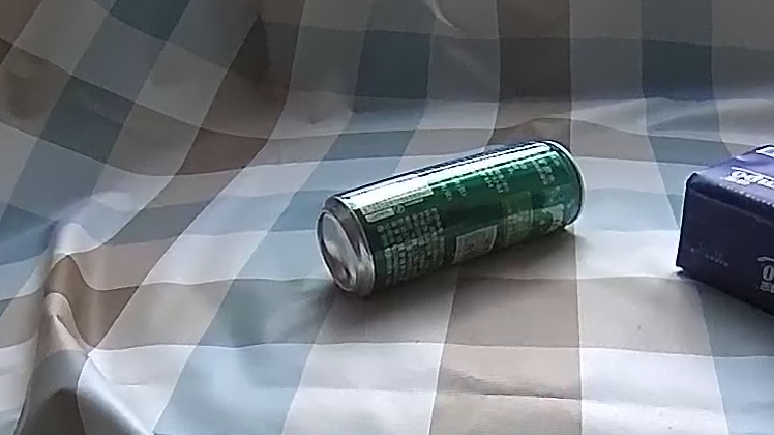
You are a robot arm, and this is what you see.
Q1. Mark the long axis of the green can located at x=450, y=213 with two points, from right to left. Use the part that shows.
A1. x=579, y=170 and x=323, y=262

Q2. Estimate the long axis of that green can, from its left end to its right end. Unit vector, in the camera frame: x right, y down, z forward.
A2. [0.85, -0.33, 0.40]

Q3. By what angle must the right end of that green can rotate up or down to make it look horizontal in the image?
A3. Turn it 20 deg down.

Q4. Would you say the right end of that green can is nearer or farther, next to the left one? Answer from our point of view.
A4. Farther.

